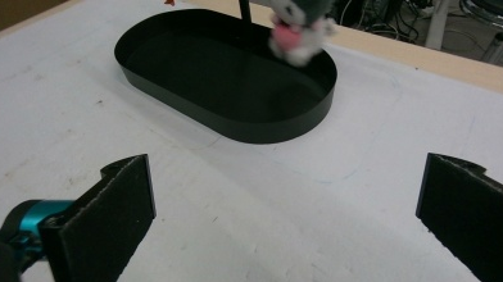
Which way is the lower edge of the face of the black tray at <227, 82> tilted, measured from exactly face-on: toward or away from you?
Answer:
Toward.
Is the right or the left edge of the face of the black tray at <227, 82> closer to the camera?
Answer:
Right.
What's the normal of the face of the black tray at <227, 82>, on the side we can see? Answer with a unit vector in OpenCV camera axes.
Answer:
(-0.10, -0.63, -0.77)
